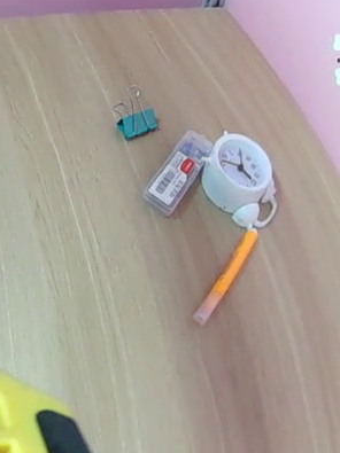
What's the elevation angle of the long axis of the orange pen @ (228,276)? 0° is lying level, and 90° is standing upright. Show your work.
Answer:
Ends: upper (256,229); lower (197,322)
Axis, lower to upper (right, down, forward): x=0.52, y=-0.63, z=0.58
Up: x=0.33, y=-0.53, z=-0.78
Result: 3 degrees.
